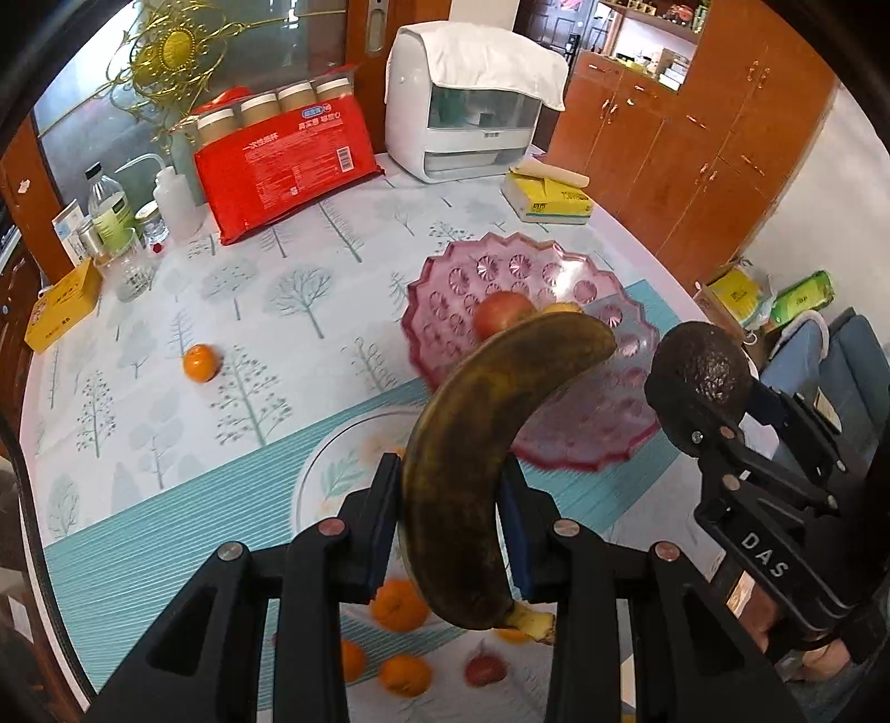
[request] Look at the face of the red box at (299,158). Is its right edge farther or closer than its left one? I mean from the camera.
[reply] farther
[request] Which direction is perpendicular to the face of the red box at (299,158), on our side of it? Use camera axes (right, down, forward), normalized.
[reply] (0.72, 0.41, -0.56)
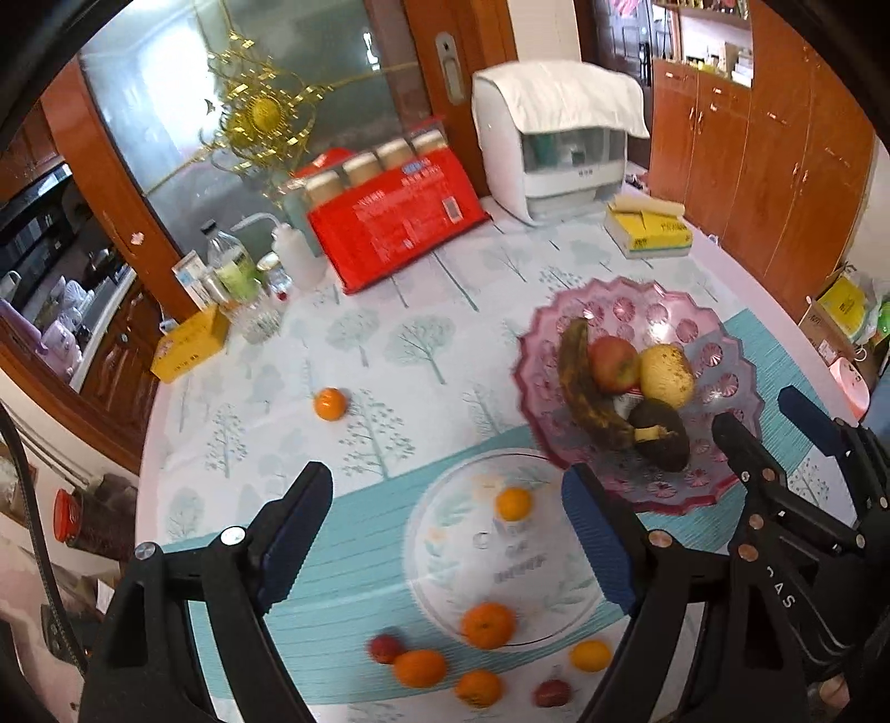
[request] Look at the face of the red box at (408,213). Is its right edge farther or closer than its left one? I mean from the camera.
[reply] farther
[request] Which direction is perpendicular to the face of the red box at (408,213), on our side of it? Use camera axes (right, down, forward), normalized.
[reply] (0.48, 0.33, -0.81)
